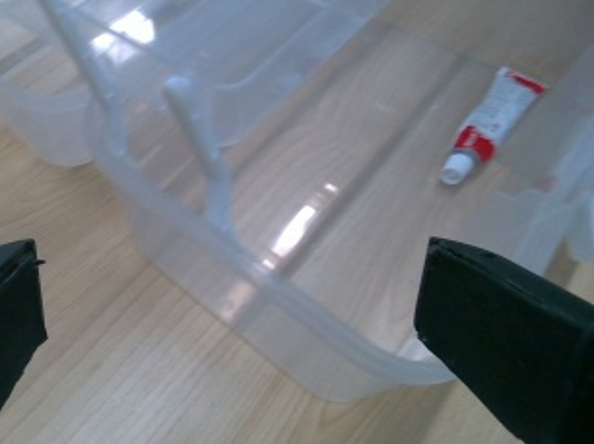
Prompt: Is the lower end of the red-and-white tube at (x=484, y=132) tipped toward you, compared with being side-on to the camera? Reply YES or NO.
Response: YES

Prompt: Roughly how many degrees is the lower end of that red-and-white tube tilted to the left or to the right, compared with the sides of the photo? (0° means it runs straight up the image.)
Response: 35 degrees left

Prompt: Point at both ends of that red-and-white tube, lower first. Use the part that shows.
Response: (x=447, y=185) and (x=526, y=73)

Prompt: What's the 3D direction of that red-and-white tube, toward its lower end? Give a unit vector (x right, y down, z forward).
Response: x=-0.55, y=0.67, z=-0.50

